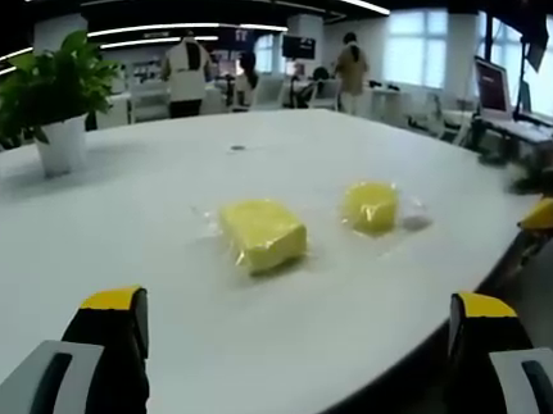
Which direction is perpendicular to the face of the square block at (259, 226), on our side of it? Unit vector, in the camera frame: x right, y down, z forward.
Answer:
x=-0.01, y=-0.86, z=-0.51
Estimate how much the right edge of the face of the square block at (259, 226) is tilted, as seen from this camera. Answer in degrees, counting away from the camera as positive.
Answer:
-4
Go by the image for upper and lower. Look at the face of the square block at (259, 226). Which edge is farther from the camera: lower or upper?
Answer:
Upper
